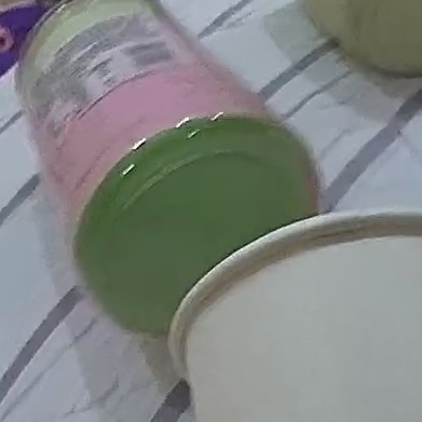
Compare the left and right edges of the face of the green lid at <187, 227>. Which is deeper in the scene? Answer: Right
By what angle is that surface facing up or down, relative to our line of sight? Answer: Down by 33°
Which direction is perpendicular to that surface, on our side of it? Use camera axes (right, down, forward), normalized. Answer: [0.34, 0.50, -0.80]
